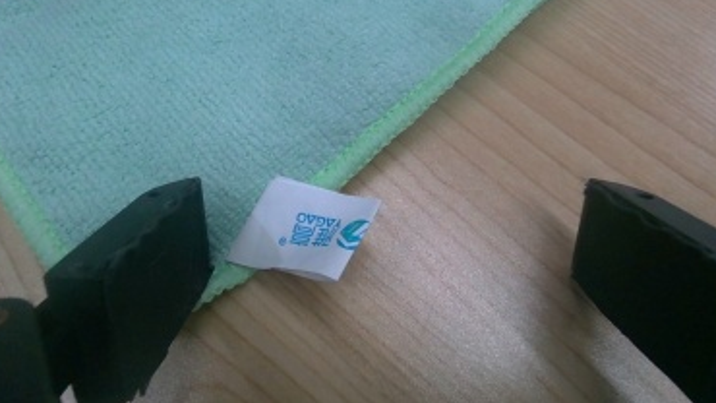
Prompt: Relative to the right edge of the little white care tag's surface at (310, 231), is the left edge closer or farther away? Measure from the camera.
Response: Farther away

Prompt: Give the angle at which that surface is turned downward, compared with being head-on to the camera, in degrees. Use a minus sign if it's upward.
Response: -15

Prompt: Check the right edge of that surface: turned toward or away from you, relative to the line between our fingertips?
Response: Toward

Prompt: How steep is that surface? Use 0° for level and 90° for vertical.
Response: 7°

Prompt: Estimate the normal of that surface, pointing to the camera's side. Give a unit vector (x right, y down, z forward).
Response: (-0.13, -0.32, -0.94)

